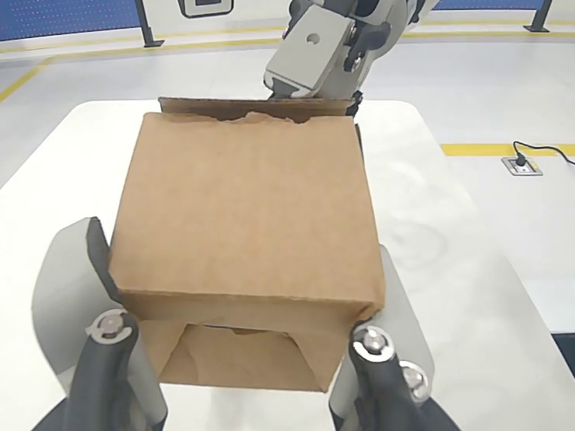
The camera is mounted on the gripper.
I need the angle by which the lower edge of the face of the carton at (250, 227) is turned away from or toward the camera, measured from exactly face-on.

toward by 31 deg

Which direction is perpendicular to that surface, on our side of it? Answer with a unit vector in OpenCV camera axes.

[0.10, -0.54, -0.83]

